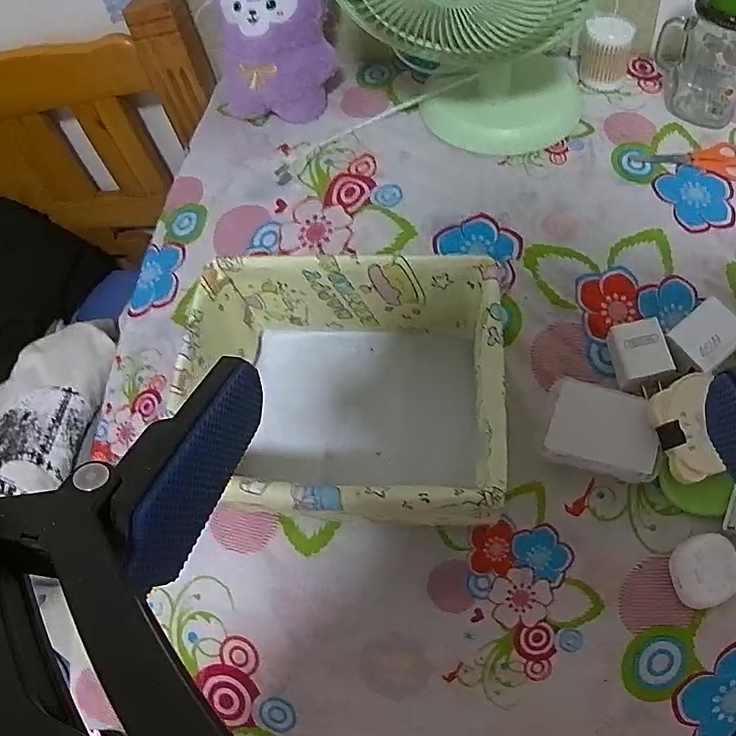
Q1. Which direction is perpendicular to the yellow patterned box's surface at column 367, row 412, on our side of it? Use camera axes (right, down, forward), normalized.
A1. x=-0.21, y=-0.38, z=-0.90

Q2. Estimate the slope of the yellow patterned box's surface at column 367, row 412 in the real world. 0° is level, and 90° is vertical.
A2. 1°.

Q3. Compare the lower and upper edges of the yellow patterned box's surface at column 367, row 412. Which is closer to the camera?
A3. The lower edge.

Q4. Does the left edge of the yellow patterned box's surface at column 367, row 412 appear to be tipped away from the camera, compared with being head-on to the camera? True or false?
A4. True.

